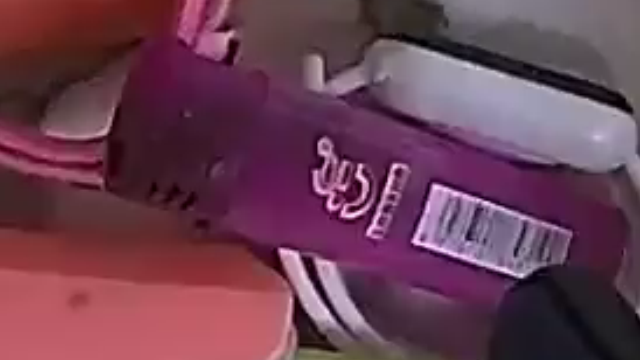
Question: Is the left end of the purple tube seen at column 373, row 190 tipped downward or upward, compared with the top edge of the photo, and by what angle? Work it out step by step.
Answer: Ends: left column 111, row 118; right column 634, row 258
Result: Up by 15 degrees.

